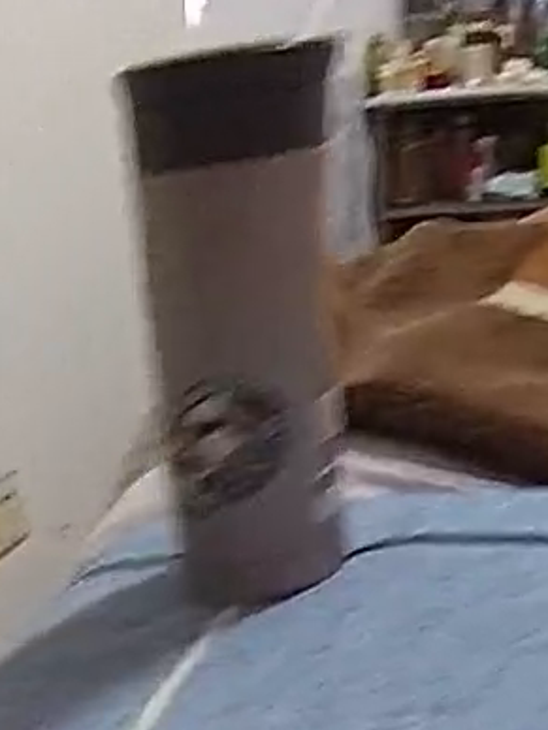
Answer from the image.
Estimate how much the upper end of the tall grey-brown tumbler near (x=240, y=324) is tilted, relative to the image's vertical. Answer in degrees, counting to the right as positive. -5
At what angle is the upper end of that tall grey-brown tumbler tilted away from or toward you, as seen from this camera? 11° toward me
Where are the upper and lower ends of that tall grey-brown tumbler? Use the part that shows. (x=229, y=46) and (x=274, y=605)
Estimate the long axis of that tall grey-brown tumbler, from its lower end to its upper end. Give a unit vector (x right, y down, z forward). [-0.13, -0.97, -0.22]
